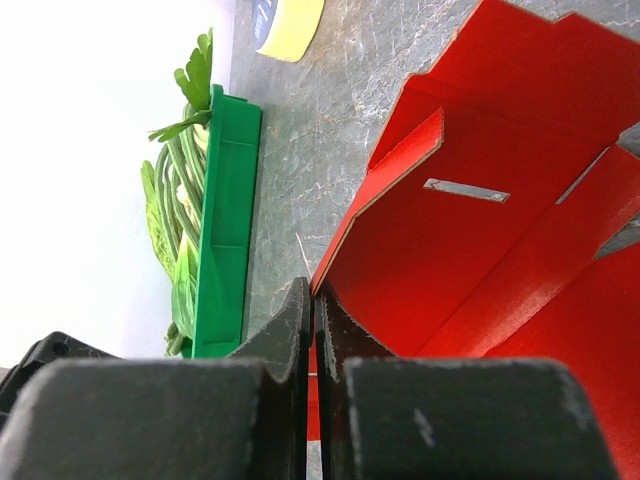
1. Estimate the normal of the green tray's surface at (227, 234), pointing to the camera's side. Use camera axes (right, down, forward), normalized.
(0.55, 0.18, -0.82)
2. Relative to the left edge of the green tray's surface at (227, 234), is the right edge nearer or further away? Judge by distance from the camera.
Further away
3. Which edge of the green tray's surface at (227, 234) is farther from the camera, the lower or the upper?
The lower edge
